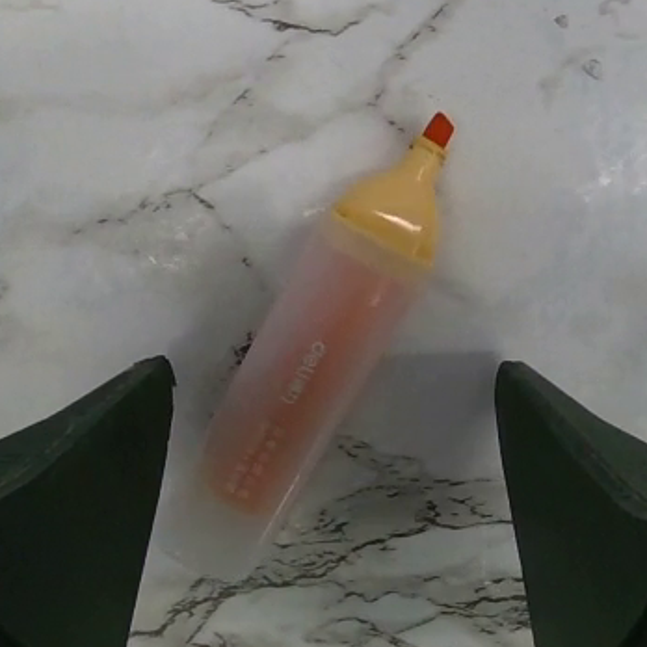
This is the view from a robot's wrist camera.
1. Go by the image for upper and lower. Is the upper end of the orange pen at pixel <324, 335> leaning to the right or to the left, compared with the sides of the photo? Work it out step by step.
Ends: upper <446, 116>; lower <195, 566>
Result: Right
